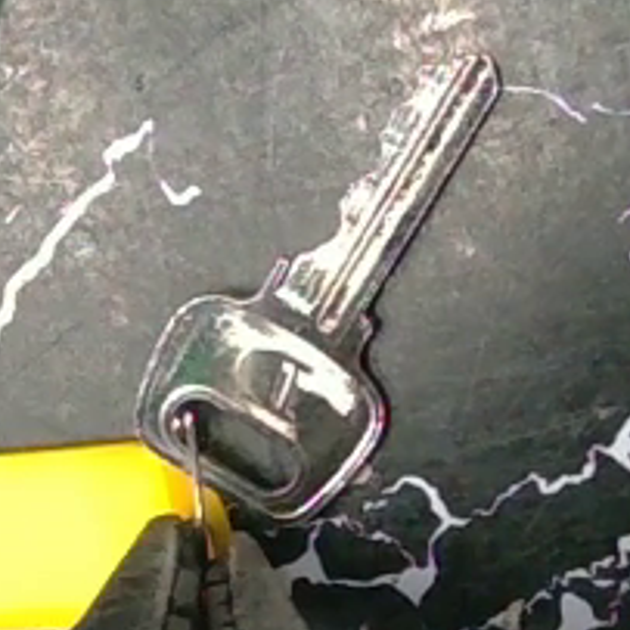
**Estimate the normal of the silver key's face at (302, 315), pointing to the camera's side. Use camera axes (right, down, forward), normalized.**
x=-0.29, y=0.07, z=-0.95

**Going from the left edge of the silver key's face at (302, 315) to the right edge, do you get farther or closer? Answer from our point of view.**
Closer.

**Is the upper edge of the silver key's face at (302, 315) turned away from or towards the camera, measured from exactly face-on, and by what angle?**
4° towards the camera.

